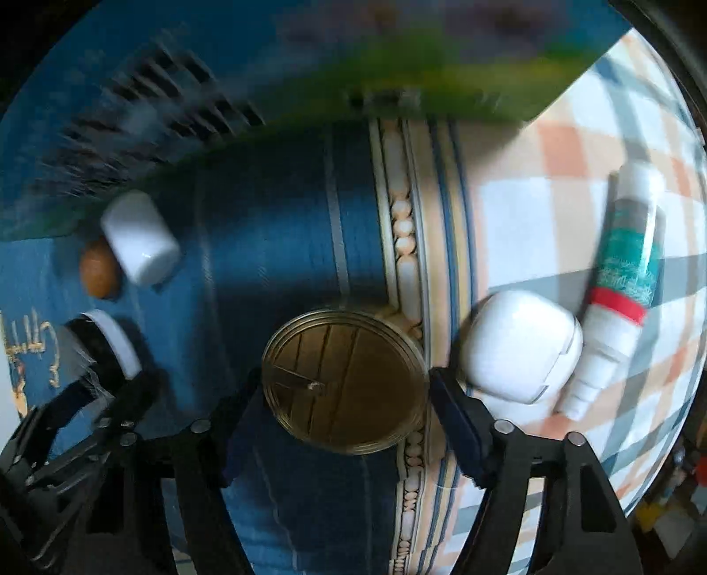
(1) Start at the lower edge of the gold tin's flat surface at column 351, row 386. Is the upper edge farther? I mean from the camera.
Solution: No
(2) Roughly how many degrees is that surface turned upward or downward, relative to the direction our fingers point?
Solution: 5 degrees up
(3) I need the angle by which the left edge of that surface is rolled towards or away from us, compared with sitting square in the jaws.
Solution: 6 degrees away
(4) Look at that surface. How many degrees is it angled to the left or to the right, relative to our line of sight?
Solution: 6 degrees left
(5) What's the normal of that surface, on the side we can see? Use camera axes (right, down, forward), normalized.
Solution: (-0.09, 0.13, -0.99)
